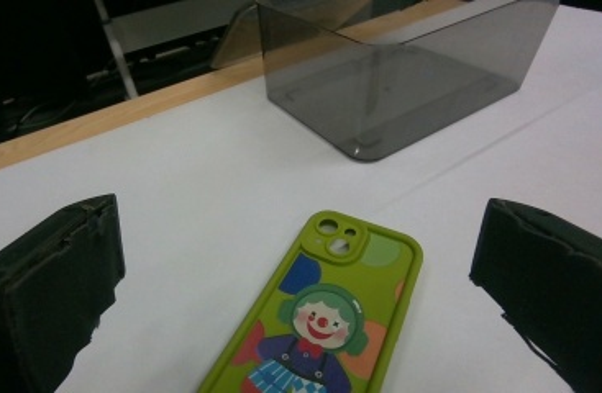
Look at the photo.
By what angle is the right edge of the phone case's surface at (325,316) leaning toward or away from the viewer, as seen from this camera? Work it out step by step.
Normal (right, down, forward): [0.00, -0.72, -0.70]
Result: Away by 4 deg
